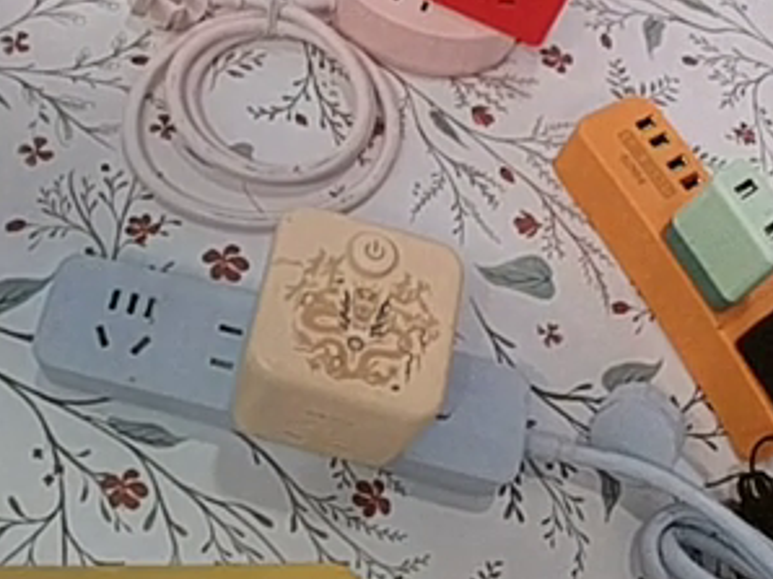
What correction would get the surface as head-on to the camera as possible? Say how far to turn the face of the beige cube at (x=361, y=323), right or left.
Turn it 13 degrees left
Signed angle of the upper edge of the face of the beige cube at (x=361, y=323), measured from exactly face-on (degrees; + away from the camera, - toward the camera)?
23
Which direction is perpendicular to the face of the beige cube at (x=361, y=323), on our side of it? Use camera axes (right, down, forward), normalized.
(0.23, -0.42, -0.88)
